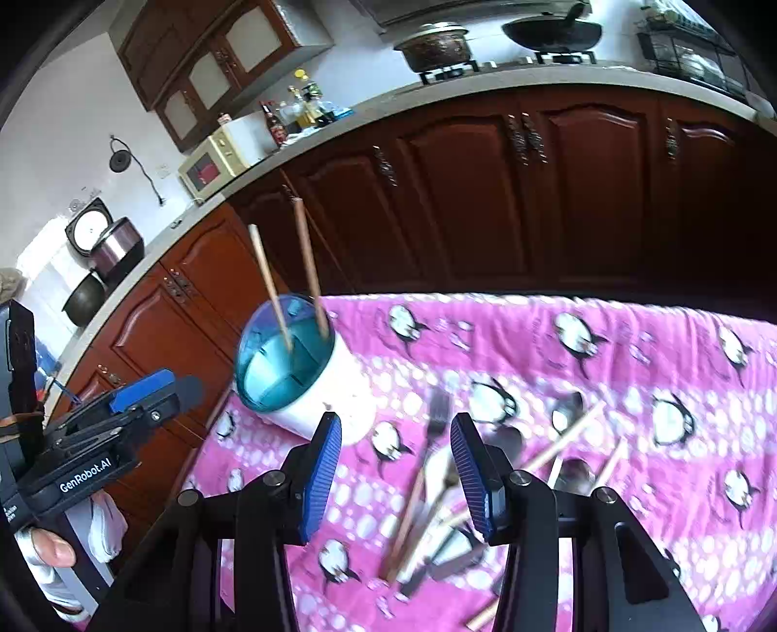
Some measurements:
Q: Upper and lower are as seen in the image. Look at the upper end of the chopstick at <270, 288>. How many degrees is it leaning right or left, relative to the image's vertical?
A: Left by 17 degrees
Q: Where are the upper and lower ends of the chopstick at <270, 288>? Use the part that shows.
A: <252, 223> and <292, 353>
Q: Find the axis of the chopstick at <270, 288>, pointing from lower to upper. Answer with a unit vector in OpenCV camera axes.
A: x=-0.26, y=-0.94, z=-0.21
